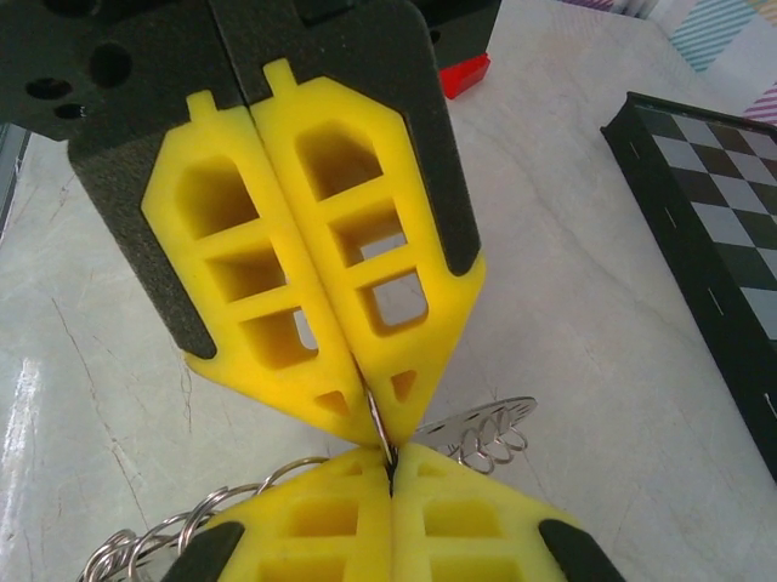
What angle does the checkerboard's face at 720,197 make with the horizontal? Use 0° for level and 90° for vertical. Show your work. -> Normal (right, down, forward): (0.26, -0.55, -0.79)
Up: (0.26, -0.55, -0.79)
Result: 0 degrees.
